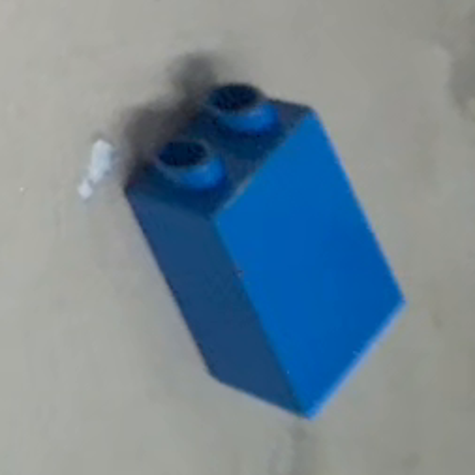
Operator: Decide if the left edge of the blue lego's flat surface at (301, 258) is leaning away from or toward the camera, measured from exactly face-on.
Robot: Toward.
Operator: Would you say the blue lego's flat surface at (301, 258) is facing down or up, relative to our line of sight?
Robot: Down.
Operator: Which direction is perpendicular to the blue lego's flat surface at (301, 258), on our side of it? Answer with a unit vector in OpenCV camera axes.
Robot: [0.80, 0.19, -0.56]
